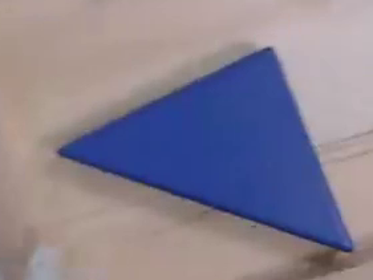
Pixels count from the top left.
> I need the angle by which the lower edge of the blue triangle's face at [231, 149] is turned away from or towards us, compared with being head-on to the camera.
5° away
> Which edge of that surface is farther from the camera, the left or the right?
Right
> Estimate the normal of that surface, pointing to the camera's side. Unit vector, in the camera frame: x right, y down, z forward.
x=0.08, y=0.07, z=-0.99
